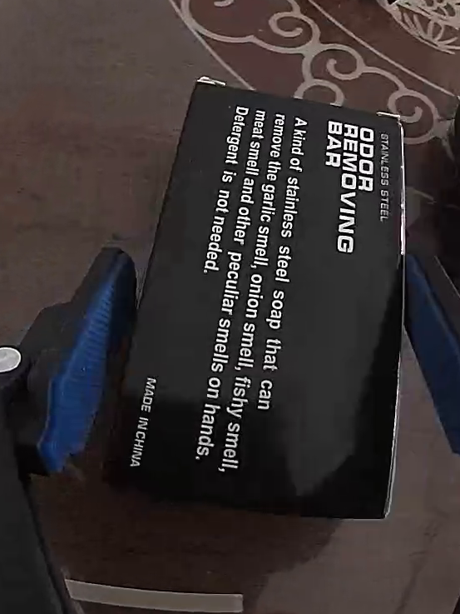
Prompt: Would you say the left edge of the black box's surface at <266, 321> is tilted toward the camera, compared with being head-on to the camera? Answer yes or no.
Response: yes

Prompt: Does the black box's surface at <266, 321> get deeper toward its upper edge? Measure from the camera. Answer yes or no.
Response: yes

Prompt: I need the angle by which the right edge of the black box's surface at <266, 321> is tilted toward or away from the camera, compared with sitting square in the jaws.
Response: away from the camera by 7 deg

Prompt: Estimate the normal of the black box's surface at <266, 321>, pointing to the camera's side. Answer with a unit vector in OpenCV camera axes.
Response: (0.08, -0.23, -0.97)

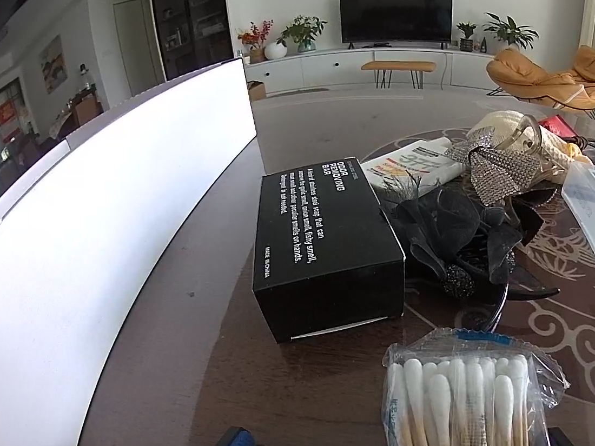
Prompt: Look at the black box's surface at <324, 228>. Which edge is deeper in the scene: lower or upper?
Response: the upper edge

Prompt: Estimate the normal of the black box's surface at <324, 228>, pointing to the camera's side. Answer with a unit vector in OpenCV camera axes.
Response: (-0.21, -0.81, -0.54)

